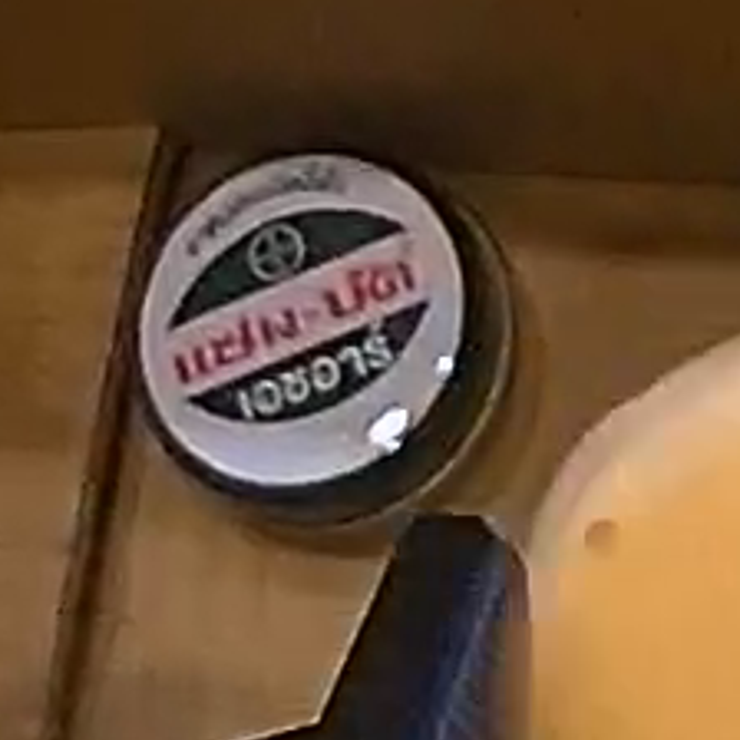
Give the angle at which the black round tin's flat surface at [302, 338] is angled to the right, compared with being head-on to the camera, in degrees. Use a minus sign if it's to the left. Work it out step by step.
Normal (right, down, forward): [-0.33, -0.25, -0.91]
Result: -22
